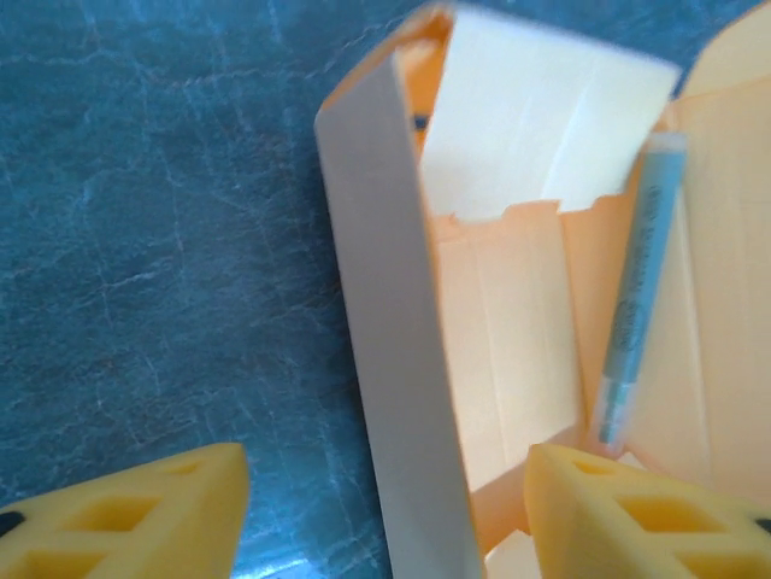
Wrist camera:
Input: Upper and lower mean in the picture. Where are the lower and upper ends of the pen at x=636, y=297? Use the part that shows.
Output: x=606, y=455 and x=667, y=133
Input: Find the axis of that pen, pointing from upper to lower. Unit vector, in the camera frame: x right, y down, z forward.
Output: (-0.07, 0.97, 0.22)
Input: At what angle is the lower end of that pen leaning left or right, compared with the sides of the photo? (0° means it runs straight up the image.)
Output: Left by 11 degrees.
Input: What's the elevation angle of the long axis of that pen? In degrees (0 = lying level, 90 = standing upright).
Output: 13 degrees.
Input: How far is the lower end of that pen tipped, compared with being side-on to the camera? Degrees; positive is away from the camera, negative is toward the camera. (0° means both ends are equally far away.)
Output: 11
